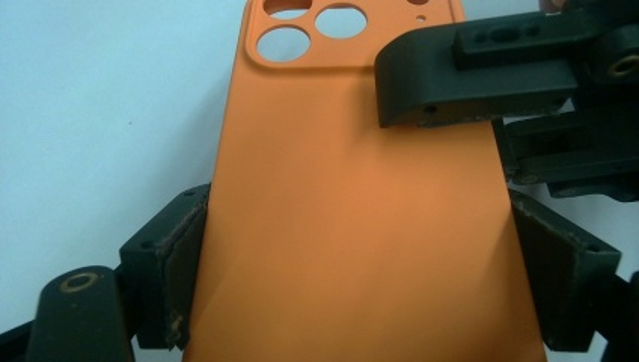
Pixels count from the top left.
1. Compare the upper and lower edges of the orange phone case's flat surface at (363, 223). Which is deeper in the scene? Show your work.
Normal (right, down, forward): [-0.06, -0.32, -0.94]
Result: upper
